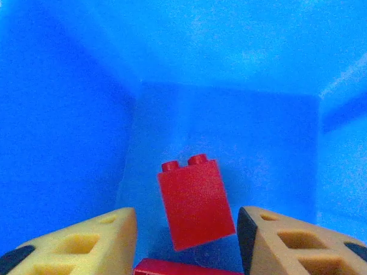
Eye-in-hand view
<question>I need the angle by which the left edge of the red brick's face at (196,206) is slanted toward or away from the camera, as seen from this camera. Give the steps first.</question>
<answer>Normal (right, down, forward): x=-0.08, y=-0.19, z=-0.98
Result: 2° away from the camera</answer>
